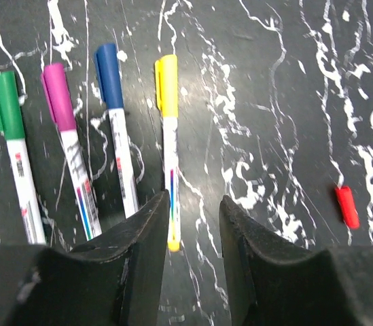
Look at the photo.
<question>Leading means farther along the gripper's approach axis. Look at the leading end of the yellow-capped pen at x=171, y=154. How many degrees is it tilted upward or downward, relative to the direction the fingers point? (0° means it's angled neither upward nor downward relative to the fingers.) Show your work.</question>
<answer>Ends: upper x=165, y=54; lower x=176, y=251
Axis, lower to upper (right, down, forward): x=-0.05, y=-0.99, z=-0.15
Fingers: x=0.03, y=-0.76, z=0.65
Result: 50° up</answer>
